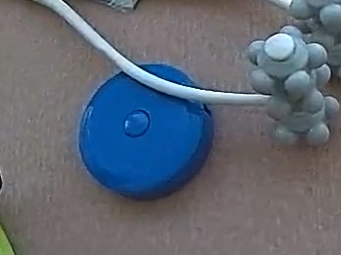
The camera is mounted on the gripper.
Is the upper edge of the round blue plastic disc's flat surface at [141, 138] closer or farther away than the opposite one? farther away
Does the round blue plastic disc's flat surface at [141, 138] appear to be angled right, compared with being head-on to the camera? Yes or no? no
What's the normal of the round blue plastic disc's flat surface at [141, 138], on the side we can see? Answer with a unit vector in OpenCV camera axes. (-0.35, -0.35, -0.87)
